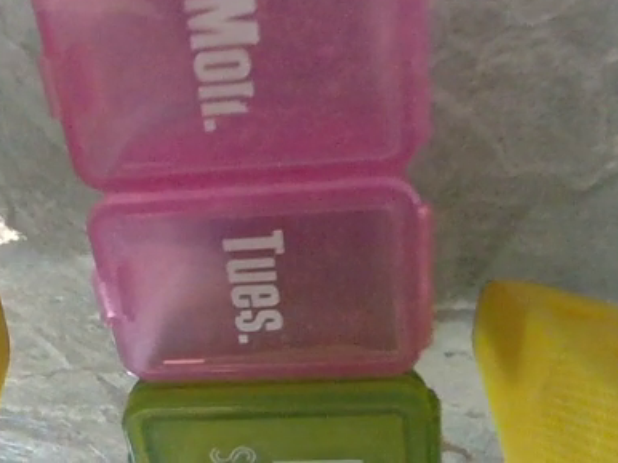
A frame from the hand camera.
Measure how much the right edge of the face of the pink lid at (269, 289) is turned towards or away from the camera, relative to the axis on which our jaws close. Towards by 4 deg
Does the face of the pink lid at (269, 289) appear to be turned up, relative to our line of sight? No
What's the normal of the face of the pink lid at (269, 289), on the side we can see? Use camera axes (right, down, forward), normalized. [0.03, 0.55, -0.83]
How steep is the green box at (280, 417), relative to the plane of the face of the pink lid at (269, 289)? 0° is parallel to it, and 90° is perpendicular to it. 0 deg
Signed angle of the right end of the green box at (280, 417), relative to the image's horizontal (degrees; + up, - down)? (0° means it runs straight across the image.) 0
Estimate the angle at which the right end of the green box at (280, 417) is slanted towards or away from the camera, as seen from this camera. Towards by 3 deg
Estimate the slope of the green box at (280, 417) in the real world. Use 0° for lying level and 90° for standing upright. 0 deg
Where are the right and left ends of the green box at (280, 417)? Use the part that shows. (441, 416) and (124, 417)
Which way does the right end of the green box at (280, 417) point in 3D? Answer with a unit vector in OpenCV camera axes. [1.00, -0.05, 0.00]
